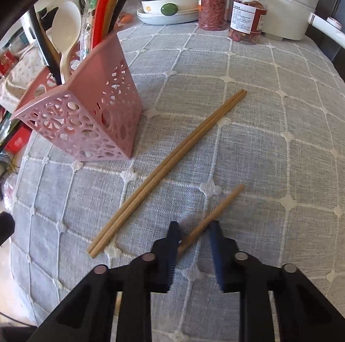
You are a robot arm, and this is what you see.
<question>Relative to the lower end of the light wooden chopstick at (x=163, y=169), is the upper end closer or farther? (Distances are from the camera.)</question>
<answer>farther</answer>
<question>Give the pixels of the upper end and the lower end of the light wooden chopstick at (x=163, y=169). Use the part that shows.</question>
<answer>(x=245, y=90) and (x=90, y=255)</answer>
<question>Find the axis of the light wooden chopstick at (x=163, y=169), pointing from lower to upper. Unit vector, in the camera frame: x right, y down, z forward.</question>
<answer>(0.67, -0.72, 0.15)</answer>
